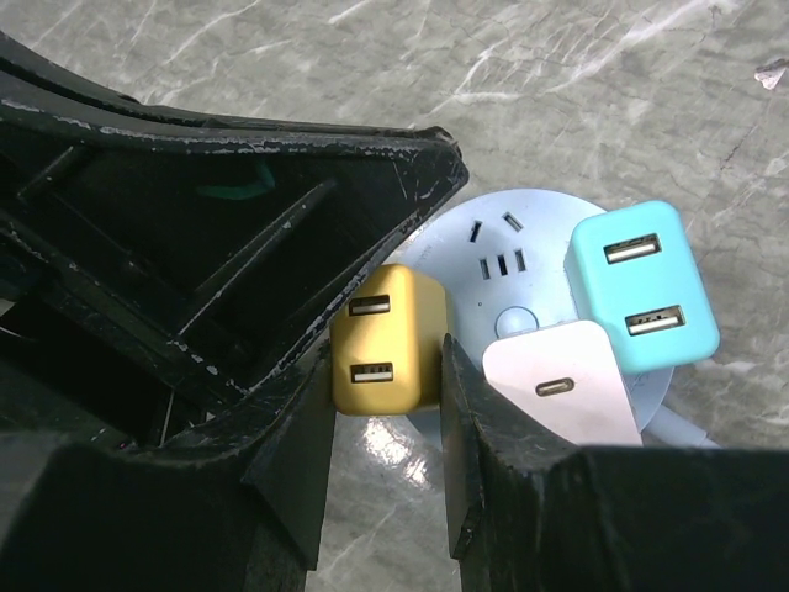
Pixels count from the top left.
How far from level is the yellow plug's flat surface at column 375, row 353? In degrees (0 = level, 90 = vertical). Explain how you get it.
Normal (right, down, forward): (-0.24, -0.14, -0.96)
Up: (-0.30, -0.12, -0.95)
Result: 3°
